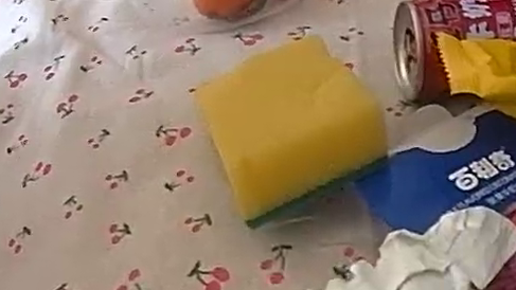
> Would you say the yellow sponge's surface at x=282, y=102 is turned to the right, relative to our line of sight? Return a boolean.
false
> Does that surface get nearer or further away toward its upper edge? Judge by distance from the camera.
further away
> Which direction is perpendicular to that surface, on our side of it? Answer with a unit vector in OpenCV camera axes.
[-0.24, -0.82, -0.52]
